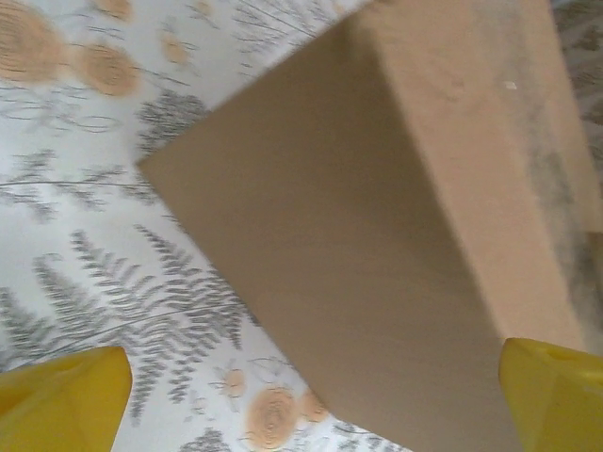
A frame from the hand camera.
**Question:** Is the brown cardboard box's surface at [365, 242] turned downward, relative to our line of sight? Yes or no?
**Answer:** Yes.

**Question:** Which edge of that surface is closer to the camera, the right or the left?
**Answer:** The right edge.

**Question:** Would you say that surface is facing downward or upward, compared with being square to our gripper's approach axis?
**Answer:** Downward.

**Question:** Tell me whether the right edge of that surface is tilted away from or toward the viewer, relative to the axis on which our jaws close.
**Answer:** Toward the viewer.

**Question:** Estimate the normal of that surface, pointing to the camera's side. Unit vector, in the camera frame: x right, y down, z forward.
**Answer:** (-0.59, 0.60, -0.54)

